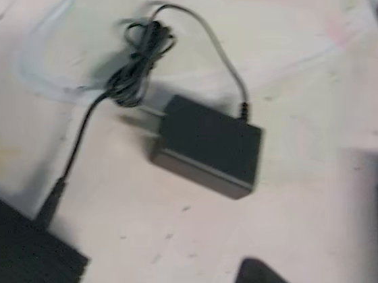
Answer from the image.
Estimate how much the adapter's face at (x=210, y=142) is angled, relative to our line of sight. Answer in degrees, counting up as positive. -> 18
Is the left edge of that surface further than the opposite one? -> No.
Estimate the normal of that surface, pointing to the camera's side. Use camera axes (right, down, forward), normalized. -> (0.33, -0.28, -0.90)
